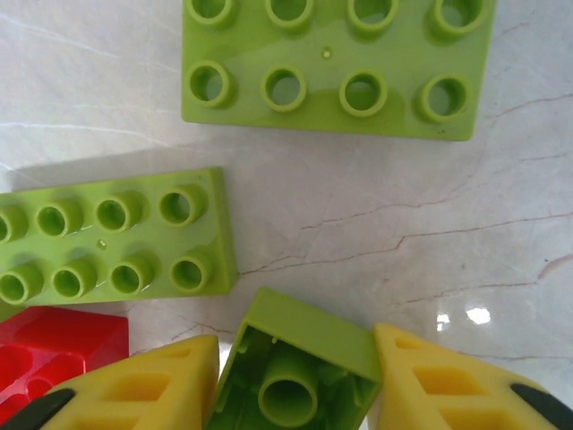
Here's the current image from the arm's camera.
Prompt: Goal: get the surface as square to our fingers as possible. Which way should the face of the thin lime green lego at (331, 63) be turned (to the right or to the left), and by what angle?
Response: turn it 8 deg right

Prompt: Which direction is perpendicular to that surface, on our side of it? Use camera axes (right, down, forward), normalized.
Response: [-0.13, 0.28, -0.95]

